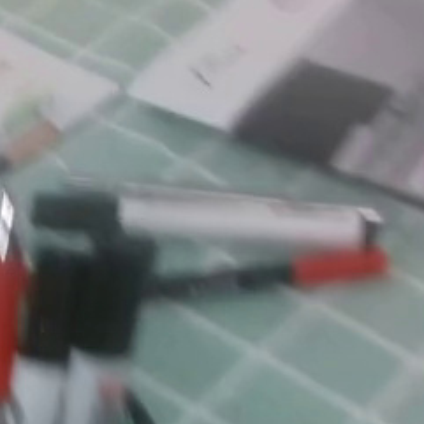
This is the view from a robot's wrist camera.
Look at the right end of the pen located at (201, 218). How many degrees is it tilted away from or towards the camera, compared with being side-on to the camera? 7° away
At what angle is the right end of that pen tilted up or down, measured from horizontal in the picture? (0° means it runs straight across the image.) 3° down
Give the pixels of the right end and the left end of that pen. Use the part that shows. (380, 228) and (32, 208)
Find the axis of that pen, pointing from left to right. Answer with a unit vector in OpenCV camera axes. (0.99, 0.08, 0.13)
